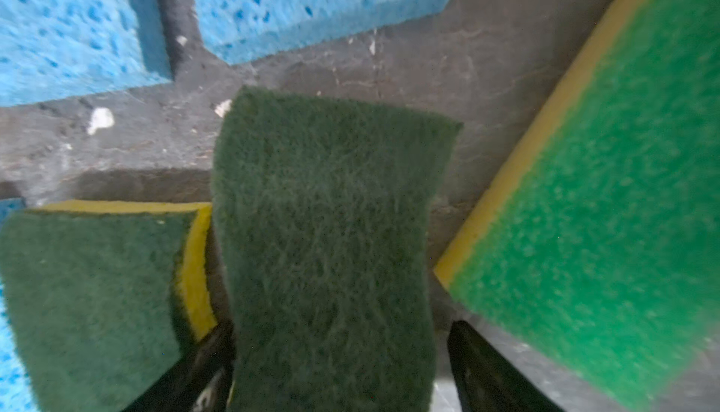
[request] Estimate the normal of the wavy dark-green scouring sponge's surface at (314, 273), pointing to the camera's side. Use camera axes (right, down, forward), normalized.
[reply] x=-0.02, y=0.18, z=-0.98
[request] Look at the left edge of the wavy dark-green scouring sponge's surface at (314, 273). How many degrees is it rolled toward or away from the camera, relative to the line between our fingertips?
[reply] Away from the camera by 5°.
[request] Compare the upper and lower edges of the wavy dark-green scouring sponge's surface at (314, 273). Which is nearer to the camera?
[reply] The upper edge.
